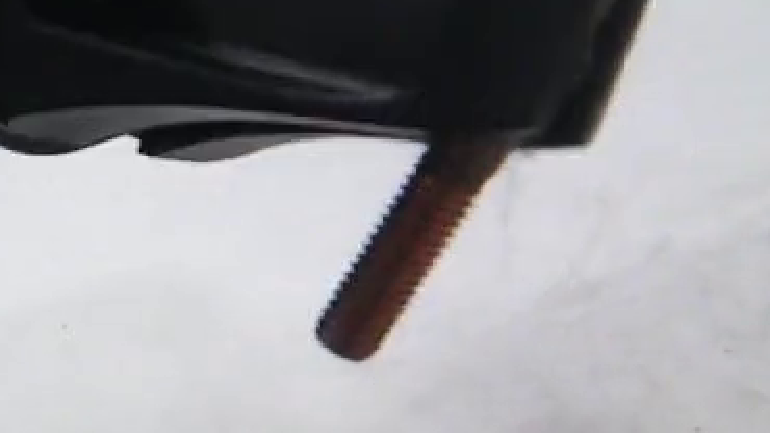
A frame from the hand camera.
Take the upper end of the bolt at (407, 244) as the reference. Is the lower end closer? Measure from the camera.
no
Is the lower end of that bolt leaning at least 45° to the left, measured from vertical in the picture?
no
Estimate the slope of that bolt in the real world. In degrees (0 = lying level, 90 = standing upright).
44°
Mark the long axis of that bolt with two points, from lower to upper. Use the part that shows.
(337, 354) and (482, 125)
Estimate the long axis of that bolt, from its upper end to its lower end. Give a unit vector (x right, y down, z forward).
x=-0.49, y=0.83, z=0.25
